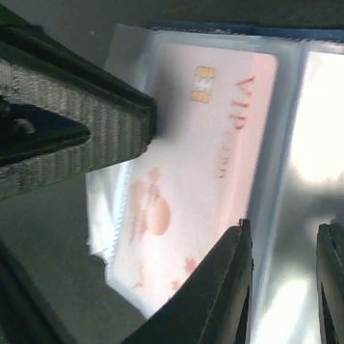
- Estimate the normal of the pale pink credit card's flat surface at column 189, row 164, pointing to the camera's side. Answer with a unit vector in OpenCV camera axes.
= [-0.76, -0.02, -0.64]
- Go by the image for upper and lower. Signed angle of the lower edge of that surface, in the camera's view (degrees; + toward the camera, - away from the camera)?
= 3
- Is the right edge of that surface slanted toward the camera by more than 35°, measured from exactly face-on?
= Yes.
